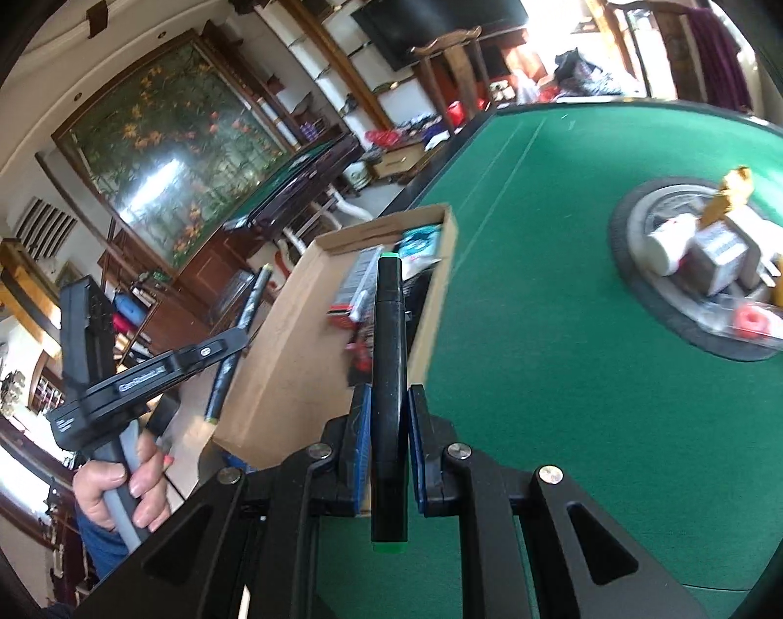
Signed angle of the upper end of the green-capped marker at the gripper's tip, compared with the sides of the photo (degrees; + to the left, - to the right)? 0
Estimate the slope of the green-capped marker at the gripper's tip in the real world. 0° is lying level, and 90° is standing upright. 11°
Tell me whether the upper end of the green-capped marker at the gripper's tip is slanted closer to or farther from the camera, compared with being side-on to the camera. farther
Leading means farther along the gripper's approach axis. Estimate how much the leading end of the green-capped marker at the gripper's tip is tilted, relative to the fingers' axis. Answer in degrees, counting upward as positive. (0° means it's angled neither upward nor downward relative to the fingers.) 44
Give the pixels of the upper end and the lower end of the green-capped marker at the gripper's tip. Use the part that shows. x=389, y=252 and x=387, y=542
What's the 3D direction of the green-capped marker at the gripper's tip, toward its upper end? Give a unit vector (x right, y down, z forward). [0.00, -0.85, 0.53]
